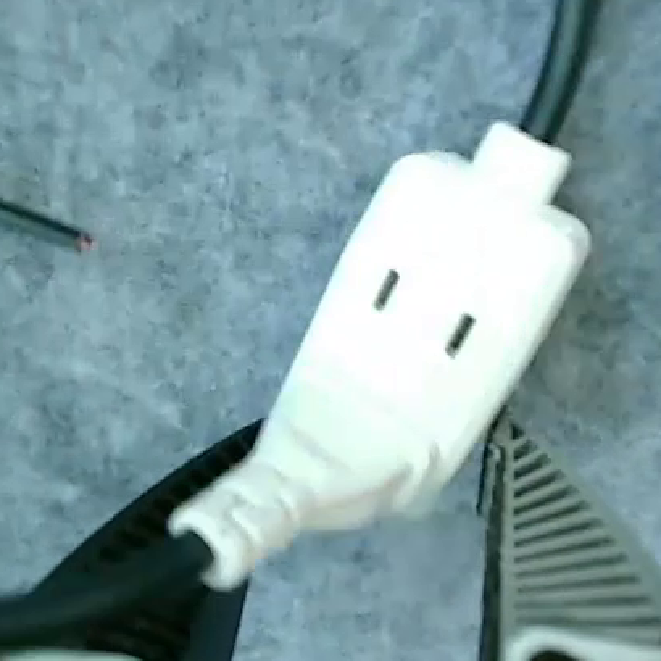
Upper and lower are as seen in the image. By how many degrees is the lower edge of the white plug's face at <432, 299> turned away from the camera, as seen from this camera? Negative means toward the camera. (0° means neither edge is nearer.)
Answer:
2
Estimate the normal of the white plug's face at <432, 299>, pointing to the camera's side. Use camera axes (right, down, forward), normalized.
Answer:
(-0.24, 0.07, -0.97)
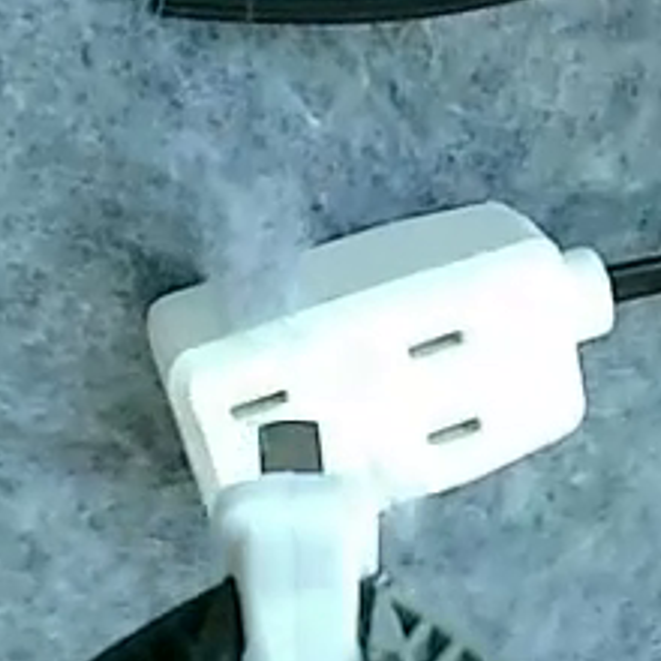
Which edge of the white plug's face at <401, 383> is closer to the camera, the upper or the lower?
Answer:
the upper edge
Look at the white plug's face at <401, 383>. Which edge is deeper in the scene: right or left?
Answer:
the right edge
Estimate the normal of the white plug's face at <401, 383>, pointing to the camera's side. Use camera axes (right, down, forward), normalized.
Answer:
(0.31, 0.29, -0.90)
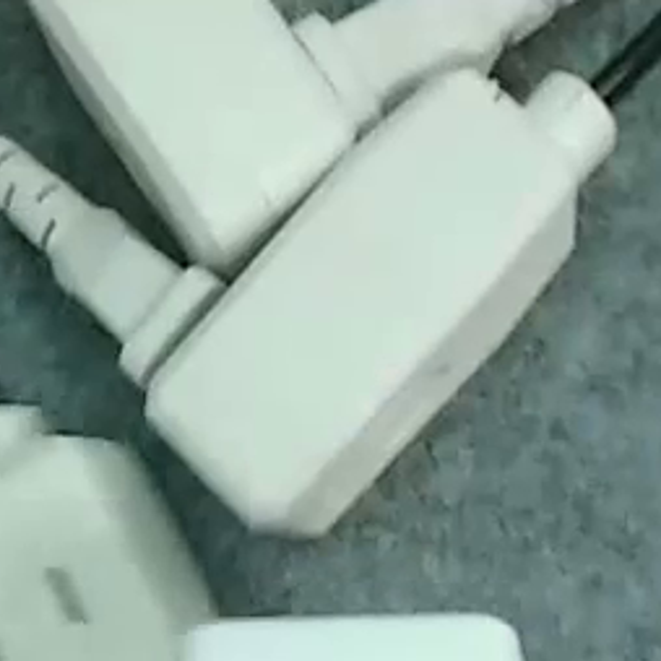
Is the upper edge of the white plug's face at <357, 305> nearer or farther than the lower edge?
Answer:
farther
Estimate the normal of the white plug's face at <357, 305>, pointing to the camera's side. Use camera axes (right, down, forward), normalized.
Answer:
(-0.09, -0.23, -0.97)
